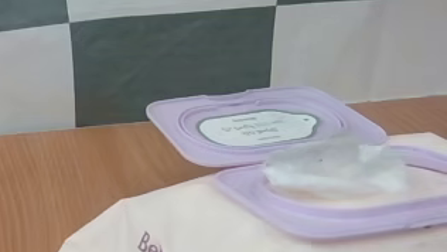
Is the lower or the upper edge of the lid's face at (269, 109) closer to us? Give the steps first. Normal (right, down, forward): x=0.15, y=-0.86, z=-0.48
Result: lower
